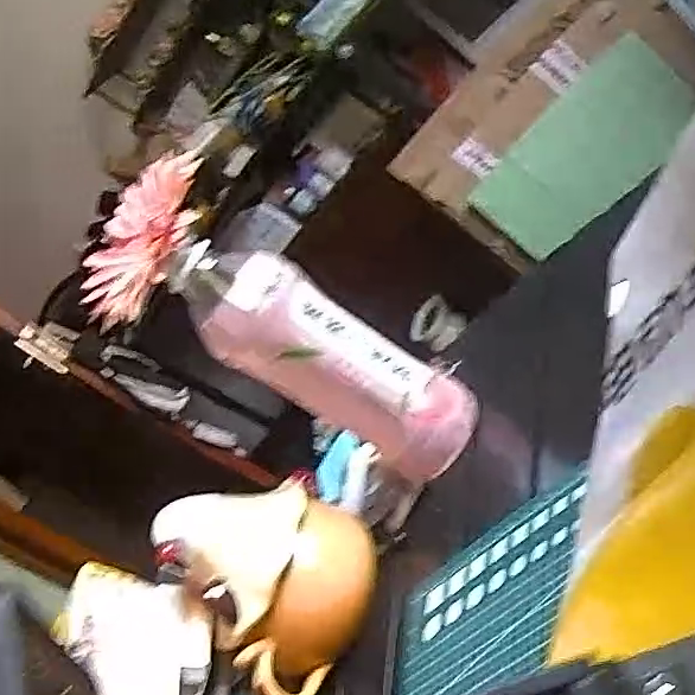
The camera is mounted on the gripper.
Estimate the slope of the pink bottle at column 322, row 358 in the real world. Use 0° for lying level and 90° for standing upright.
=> 88 degrees.
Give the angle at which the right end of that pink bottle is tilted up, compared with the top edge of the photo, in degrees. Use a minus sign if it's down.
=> -35
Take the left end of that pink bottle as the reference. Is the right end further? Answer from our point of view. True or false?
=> True.
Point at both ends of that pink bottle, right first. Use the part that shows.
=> column 463, row 453 and column 185, row 262
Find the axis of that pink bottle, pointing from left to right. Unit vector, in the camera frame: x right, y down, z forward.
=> (0.81, 0.55, 0.19)
